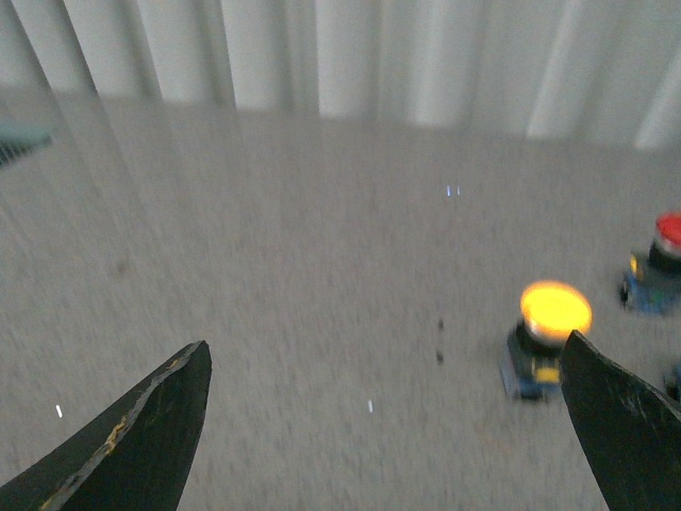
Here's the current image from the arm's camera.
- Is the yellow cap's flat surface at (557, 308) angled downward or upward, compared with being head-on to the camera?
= Up
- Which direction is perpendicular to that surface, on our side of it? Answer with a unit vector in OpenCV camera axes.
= (-0.07, -0.75, -0.66)
